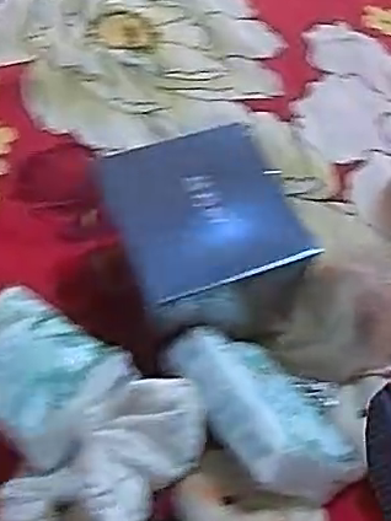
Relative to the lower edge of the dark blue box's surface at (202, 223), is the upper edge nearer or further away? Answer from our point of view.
Further away.
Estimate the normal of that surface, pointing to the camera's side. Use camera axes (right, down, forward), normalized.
x=0.10, y=-0.50, z=-0.86
